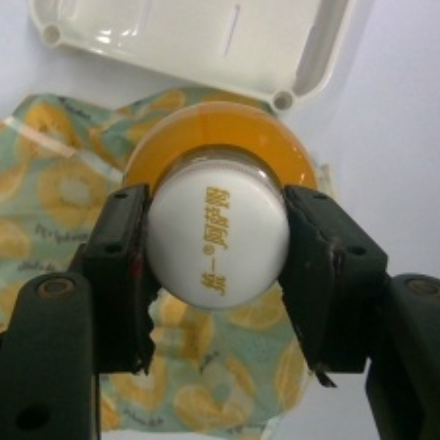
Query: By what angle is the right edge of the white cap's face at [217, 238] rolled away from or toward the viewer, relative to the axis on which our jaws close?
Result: Toward the viewer by 5°
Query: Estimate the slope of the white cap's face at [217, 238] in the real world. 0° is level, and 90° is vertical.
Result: 4°
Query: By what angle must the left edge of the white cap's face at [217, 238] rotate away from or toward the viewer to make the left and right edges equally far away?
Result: Turn it away from the viewer by 1°
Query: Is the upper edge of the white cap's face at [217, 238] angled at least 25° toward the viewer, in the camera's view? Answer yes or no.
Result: No
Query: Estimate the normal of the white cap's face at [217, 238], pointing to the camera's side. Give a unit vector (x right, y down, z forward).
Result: x=0.02, y=0.24, z=-0.97
